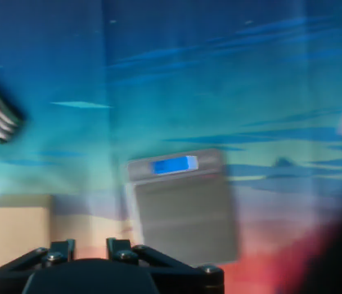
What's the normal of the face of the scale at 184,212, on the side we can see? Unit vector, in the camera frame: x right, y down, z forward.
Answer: (0.24, 0.09, -0.97)
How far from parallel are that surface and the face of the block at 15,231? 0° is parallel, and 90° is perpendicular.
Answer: 3°.
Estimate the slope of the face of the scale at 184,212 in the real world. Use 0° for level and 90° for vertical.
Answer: 2°.
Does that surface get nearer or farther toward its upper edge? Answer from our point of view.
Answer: Nearer.
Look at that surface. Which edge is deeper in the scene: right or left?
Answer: Right.
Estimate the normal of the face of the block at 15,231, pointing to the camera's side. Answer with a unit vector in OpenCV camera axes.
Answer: (0.21, 0.04, -0.98)
